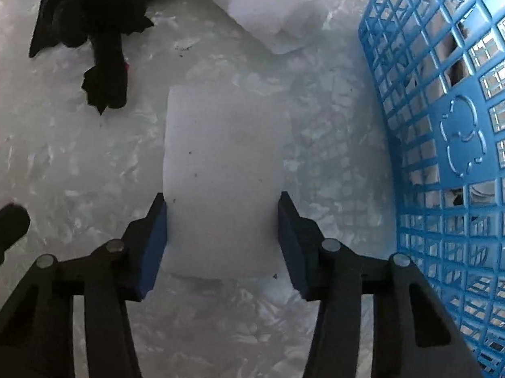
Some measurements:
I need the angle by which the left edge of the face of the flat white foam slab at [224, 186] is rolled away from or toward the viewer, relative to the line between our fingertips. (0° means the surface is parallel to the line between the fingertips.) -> 0 degrees.
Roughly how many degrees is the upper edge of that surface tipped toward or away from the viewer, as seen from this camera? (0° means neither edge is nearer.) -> 2 degrees away from the viewer.
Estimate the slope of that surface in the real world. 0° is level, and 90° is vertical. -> 3 degrees.
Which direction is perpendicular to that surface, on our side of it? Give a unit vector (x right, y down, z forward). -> [0.11, -0.02, -0.99]
